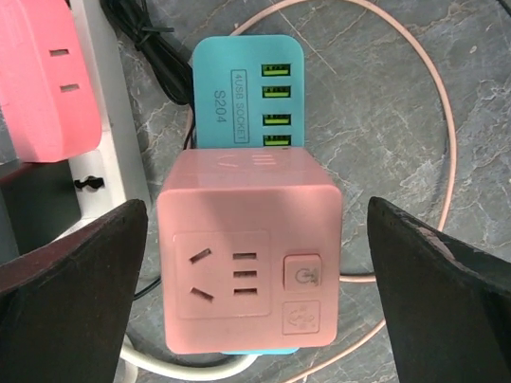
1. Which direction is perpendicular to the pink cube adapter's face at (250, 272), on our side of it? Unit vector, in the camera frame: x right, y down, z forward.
(0.05, 0.32, -0.95)
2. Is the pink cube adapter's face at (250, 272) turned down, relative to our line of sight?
Yes
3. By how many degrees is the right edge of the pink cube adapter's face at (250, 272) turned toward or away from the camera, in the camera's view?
Away by 2°
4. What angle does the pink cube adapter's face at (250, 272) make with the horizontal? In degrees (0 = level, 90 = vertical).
5°
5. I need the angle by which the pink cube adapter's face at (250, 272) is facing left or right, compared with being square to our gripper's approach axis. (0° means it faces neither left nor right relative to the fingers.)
Right by 4°
